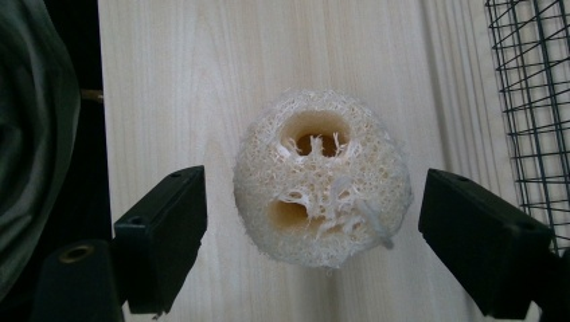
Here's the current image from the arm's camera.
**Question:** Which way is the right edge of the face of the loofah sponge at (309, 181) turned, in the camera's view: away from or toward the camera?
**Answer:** toward

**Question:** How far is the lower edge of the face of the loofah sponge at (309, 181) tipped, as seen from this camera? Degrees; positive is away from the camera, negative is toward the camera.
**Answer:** -7

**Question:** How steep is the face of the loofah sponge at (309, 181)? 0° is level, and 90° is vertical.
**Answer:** 13 degrees

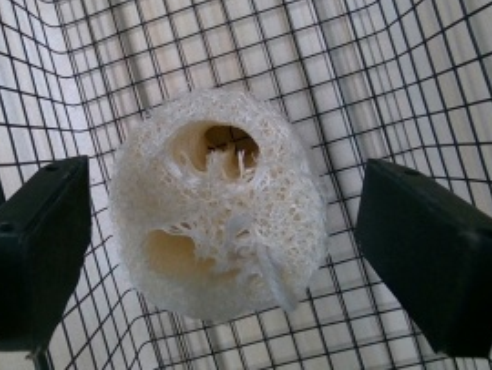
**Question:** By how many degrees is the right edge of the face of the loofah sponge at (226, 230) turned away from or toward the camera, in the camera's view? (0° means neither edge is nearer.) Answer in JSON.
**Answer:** {"direction": "toward", "degrees": 4}

